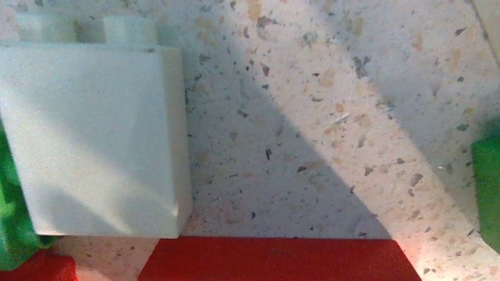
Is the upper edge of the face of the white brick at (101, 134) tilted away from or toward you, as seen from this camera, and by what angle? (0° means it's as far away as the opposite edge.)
14° toward
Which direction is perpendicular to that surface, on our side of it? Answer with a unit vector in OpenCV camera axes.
[-0.04, 0.22, -0.97]
